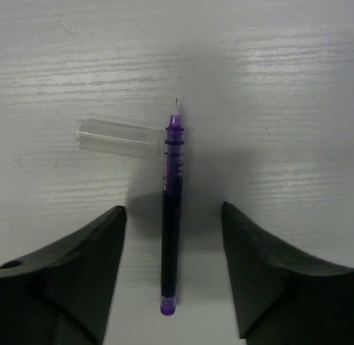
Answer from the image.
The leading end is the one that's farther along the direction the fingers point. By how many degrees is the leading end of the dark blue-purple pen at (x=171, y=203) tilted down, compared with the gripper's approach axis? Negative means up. -58
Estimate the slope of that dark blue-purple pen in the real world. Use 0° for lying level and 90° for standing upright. 1 degree.
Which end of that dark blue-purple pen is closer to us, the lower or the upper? Upper.
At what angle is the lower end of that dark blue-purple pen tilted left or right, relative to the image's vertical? Left by 2 degrees.
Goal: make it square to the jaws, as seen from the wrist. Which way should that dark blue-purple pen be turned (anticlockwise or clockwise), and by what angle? Turn it anticlockwise by 4 degrees.
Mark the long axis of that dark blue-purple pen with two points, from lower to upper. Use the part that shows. (x=167, y=315) and (x=176, y=98)
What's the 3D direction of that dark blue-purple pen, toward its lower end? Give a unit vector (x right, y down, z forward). x=-0.04, y=0.95, z=0.30
